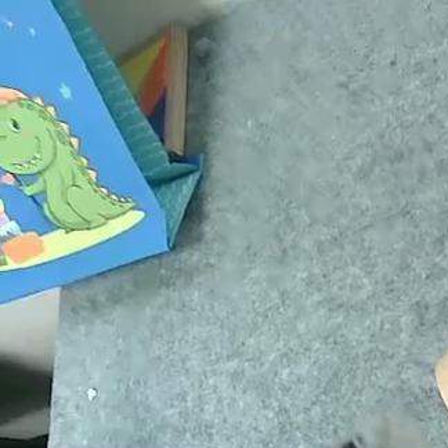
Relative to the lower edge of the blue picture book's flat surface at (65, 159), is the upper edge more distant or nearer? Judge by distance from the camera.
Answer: nearer
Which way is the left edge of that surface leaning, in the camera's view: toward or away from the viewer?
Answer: away from the viewer
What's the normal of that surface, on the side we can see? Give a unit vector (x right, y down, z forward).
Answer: [-0.48, 0.29, -0.83]
